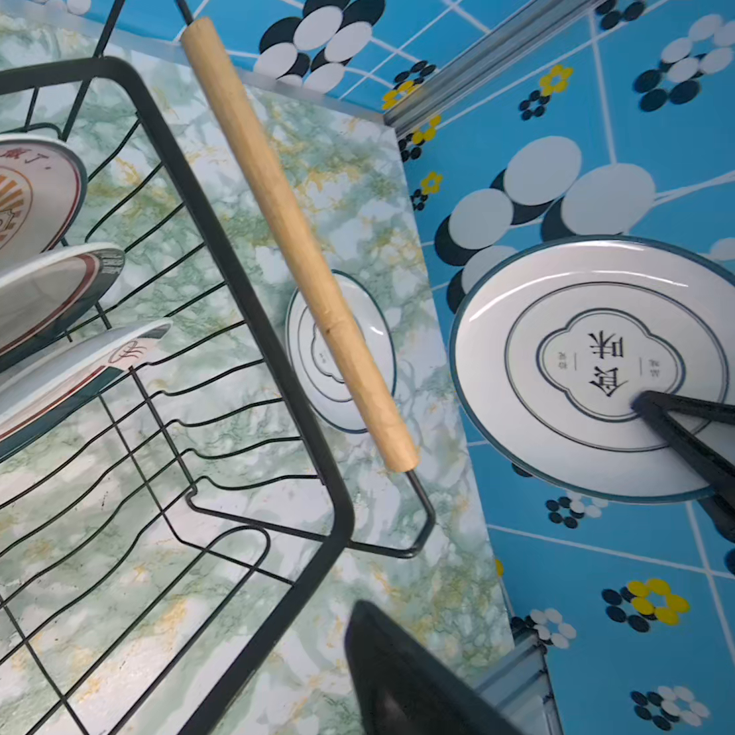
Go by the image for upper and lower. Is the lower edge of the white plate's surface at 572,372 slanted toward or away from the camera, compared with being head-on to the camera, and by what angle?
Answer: 8 deg toward the camera
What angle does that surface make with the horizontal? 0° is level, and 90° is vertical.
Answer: 46 deg
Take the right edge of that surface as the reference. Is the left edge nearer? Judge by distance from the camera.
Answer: yes
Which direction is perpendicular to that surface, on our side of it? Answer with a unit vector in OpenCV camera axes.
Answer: [0.14, -0.13, -0.98]
